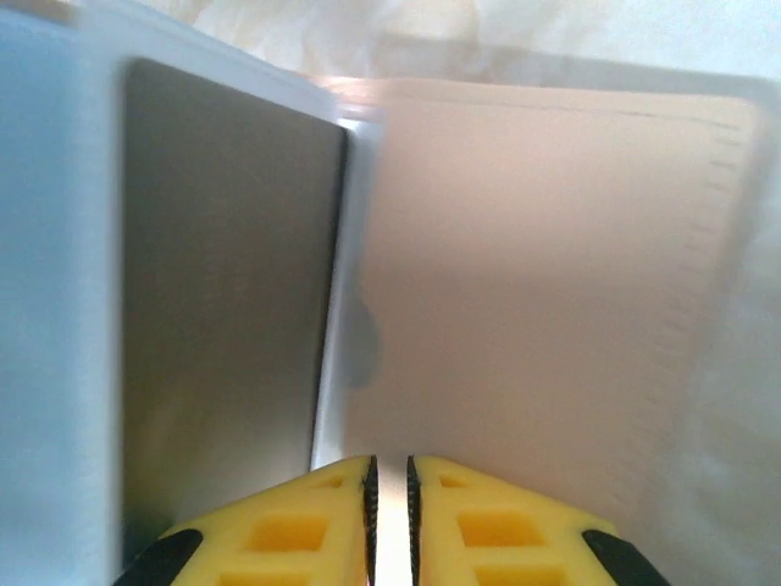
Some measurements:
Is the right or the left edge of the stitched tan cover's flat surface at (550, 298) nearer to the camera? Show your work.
Normal (right, down, forward): [-0.67, 0.02, -0.74]
Result: The right edge.

